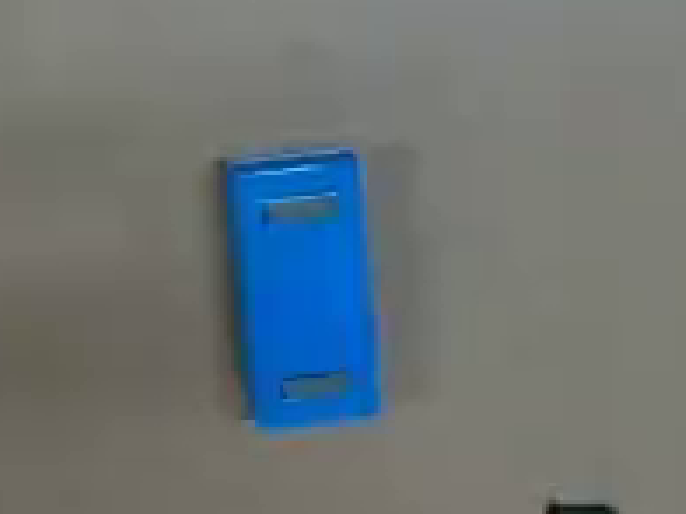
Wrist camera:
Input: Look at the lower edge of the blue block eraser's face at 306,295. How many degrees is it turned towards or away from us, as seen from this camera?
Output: 13 degrees away.
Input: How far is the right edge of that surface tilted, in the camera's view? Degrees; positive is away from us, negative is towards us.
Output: 5
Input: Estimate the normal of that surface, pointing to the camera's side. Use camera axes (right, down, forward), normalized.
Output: [0.12, 0.19, -0.97]
